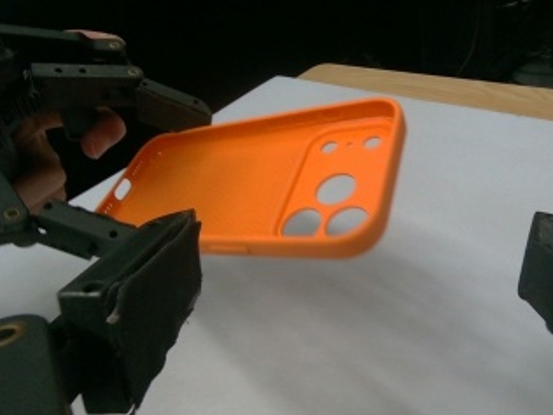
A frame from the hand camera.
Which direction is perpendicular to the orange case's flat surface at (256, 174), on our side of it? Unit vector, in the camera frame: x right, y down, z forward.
(-0.49, -0.56, -0.66)
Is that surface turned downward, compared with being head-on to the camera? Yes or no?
no
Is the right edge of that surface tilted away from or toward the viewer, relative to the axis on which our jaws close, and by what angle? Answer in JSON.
{"direction": "toward", "degrees": 25}
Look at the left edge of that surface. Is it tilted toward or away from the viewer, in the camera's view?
away
